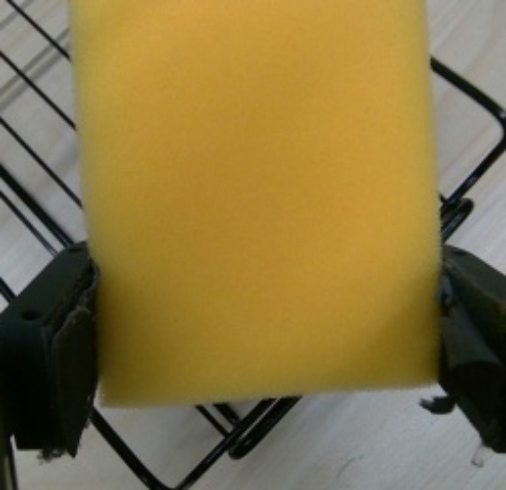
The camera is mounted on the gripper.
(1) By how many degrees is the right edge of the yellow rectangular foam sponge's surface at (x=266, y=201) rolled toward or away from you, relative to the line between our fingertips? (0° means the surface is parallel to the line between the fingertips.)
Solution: toward me by 1 deg
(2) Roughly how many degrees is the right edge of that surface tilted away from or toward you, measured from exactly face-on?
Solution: away from me by 4 deg
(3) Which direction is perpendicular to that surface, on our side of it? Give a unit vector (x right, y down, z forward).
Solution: [0.04, 0.03, -1.00]
